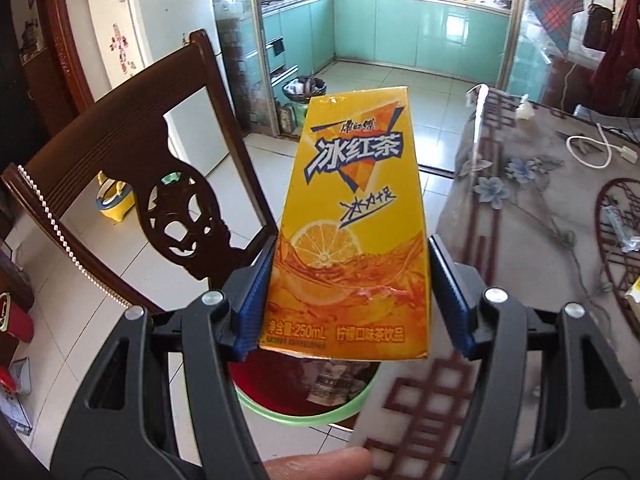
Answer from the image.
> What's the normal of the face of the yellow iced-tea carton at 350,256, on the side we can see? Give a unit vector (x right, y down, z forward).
x=-0.26, y=-0.39, z=-0.89
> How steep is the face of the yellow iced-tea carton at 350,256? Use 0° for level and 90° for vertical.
14 degrees
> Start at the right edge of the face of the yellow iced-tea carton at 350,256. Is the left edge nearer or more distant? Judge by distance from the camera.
more distant
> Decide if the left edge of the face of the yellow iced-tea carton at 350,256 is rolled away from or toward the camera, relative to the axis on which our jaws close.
away
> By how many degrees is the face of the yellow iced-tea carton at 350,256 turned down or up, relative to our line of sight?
20 degrees up
